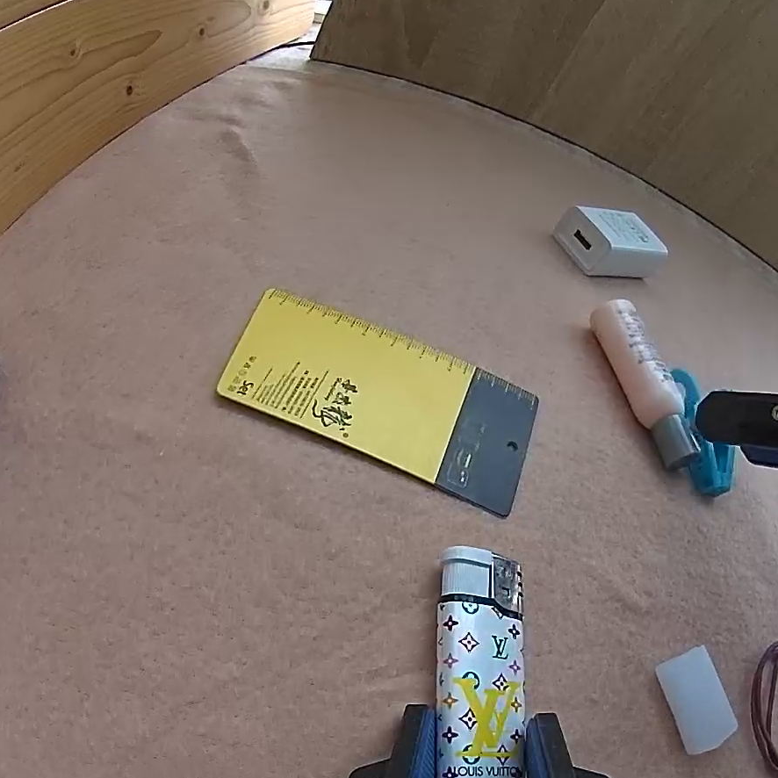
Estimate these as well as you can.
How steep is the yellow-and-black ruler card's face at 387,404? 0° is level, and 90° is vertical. 1 deg
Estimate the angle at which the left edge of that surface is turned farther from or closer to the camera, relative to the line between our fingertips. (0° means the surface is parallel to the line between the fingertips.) 22 deg closer
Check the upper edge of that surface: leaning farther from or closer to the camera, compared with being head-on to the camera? farther
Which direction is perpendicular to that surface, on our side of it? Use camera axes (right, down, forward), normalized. [0.26, -0.61, -0.75]
